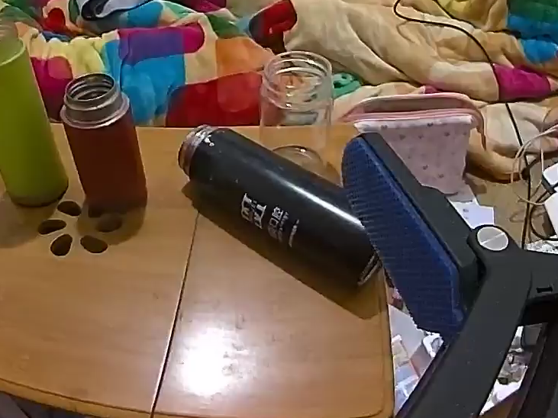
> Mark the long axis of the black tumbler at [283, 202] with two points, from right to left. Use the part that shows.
[380, 264] and [186, 135]
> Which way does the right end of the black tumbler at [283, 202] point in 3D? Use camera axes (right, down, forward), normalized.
[0.76, 0.54, -0.38]
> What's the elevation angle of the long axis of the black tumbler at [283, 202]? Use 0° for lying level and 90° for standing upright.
2 degrees
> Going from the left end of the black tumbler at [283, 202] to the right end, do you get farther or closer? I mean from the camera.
closer
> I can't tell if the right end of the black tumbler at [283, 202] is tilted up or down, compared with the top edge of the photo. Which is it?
down
